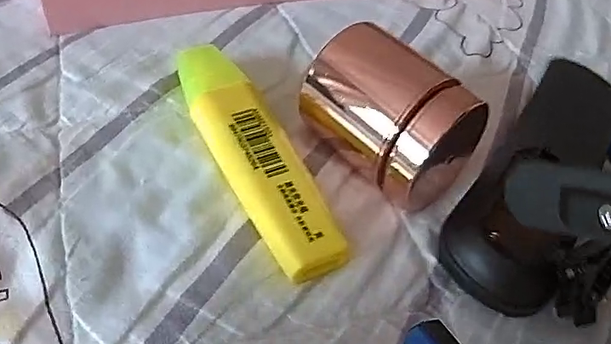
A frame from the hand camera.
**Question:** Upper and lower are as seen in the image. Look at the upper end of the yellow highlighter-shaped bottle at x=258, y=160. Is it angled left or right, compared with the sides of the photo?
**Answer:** left

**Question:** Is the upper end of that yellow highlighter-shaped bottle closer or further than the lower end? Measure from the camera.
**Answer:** further

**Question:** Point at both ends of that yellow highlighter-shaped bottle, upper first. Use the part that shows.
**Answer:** x=193, y=44 and x=320, y=277

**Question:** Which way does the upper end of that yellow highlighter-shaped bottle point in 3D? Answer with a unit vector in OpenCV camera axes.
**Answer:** x=-0.45, y=-0.75, z=0.48

